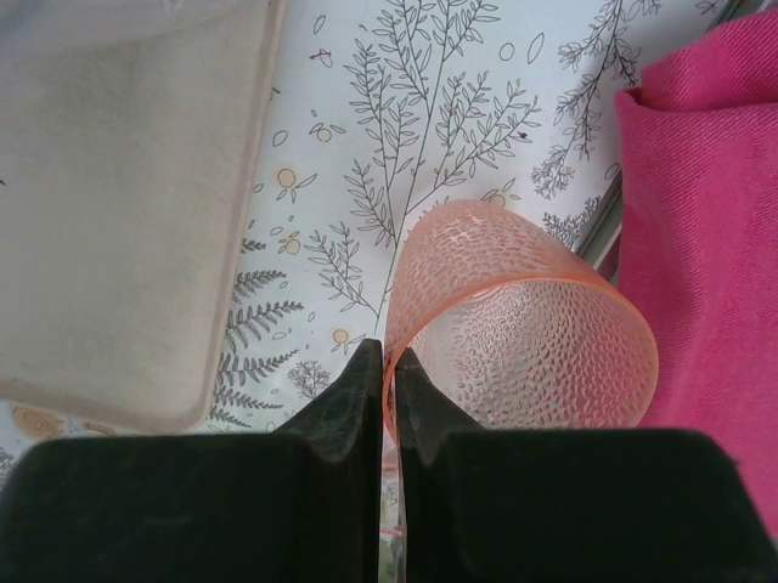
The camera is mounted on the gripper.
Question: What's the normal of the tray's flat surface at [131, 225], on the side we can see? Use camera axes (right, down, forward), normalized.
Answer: (-0.02, 0.49, -0.87)

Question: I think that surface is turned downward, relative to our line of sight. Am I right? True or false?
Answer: true

